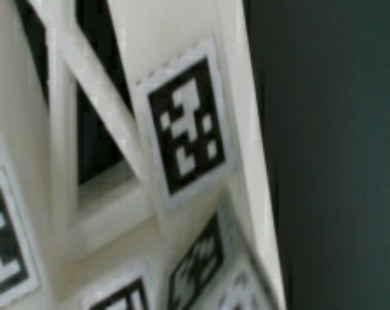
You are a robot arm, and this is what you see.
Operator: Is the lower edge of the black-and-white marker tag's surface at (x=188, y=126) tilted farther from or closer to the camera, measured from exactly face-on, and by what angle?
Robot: 12° farther
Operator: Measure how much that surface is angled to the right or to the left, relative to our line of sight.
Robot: 1° right
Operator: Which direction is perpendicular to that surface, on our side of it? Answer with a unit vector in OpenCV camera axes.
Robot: (0.05, 0.27, -0.96)
